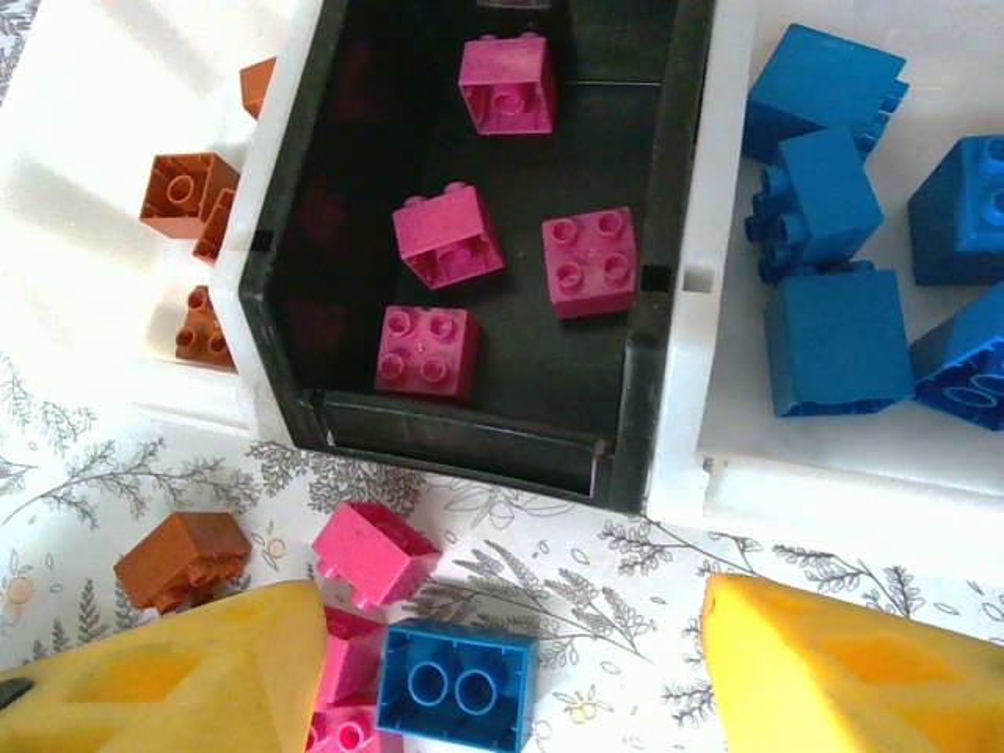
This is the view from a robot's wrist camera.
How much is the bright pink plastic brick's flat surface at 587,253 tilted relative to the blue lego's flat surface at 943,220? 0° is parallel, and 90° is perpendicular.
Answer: 84°
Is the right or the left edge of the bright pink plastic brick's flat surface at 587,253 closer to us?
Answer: right
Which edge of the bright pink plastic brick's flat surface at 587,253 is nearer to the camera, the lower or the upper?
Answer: lower
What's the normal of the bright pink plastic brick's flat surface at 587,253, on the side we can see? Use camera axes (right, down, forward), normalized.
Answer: [-0.30, -0.20, -0.93]
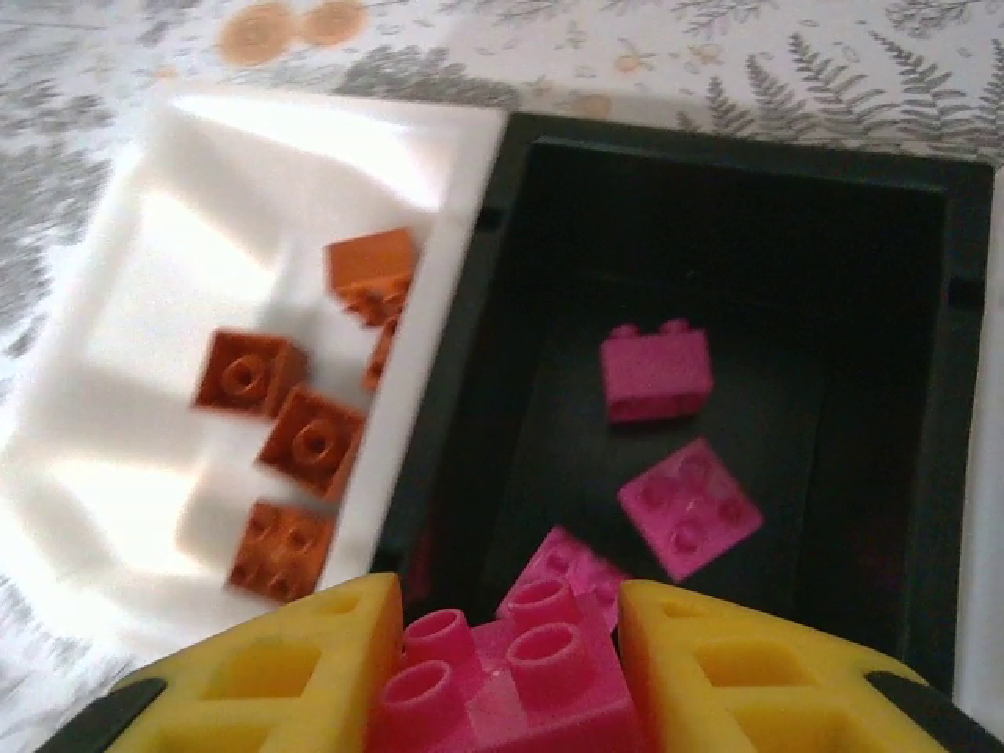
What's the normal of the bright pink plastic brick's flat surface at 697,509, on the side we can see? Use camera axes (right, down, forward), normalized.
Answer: [-0.19, -0.24, -0.95]
